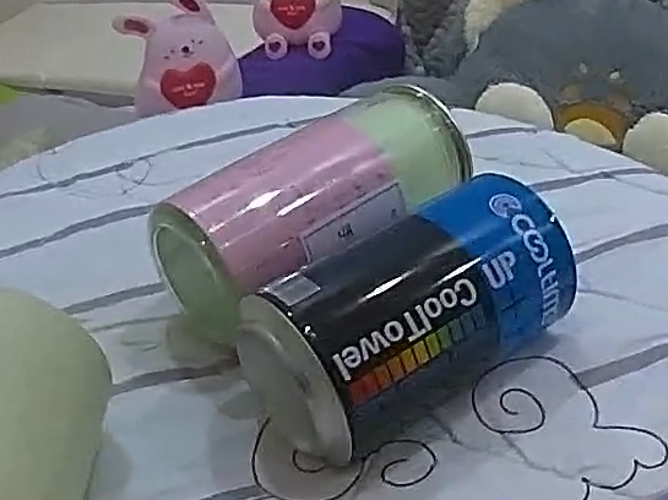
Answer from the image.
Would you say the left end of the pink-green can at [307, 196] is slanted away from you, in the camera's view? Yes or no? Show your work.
Ends: left [162, 277]; right [454, 120]
Axis, right to left (right, down, forward): x=-0.75, y=0.45, z=-0.49
Result: no
